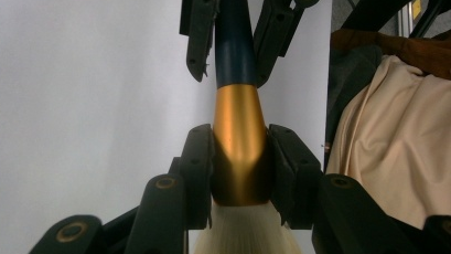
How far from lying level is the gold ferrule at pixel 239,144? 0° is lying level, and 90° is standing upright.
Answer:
8 degrees
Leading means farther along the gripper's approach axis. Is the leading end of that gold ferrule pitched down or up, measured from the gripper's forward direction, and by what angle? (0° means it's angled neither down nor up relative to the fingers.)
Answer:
up by 69 degrees
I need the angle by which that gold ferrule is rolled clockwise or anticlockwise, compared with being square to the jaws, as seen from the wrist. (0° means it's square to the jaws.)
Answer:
anticlockwise by 2 degrees
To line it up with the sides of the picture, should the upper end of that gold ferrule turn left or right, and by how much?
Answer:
turn it right by 2 degrees
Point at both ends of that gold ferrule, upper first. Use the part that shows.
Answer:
237,84 and 242,206
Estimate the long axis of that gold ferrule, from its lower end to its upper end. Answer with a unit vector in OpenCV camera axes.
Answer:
x=-0.04, y=-1.00, z=0.06
